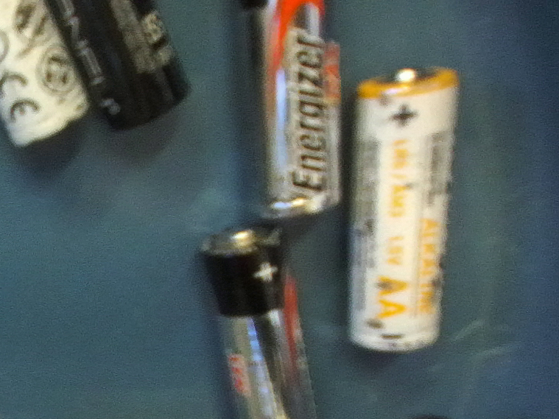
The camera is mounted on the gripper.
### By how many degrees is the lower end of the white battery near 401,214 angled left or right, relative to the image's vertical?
2 degrees left

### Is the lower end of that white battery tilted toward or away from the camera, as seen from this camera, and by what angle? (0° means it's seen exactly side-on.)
17 degrees away

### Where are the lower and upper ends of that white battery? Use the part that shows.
395,351 and 406,68

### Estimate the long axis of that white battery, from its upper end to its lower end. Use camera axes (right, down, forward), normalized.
x=0.07, y=0.96, z=0.27

